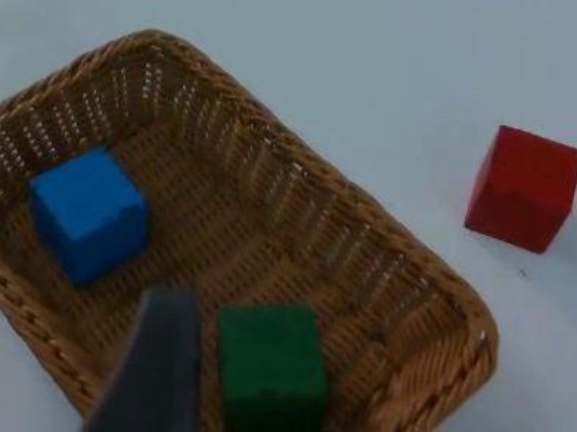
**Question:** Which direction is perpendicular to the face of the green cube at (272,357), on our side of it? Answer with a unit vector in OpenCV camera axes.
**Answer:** [0.10, -0.57, -0.82]

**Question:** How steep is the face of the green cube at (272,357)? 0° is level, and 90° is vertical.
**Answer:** 2°

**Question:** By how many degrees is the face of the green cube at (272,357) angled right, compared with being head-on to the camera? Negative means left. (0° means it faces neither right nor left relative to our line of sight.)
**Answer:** 6

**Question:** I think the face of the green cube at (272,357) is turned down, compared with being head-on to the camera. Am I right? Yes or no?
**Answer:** no

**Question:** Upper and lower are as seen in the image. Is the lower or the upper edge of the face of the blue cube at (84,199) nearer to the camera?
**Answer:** lower

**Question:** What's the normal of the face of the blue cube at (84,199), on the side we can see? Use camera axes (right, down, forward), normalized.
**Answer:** [0.15, -0.55, -0.82]

